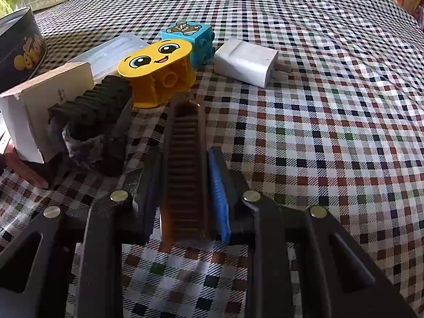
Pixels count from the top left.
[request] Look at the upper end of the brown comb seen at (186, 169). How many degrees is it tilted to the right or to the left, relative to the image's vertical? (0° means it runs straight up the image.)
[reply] 0 degrees
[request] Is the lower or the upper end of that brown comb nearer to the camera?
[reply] lower
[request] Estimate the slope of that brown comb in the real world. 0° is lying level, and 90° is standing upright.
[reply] 3 degrees
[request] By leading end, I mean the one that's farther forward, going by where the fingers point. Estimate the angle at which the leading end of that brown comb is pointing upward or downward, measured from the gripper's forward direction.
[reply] 30 degrees up
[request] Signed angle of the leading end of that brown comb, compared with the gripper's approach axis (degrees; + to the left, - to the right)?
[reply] -1
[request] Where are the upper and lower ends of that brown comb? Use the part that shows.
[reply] (186, 93) and (185, 244)
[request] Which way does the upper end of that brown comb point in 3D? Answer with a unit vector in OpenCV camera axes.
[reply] x=-0.07, y=-0.87, z=0.48
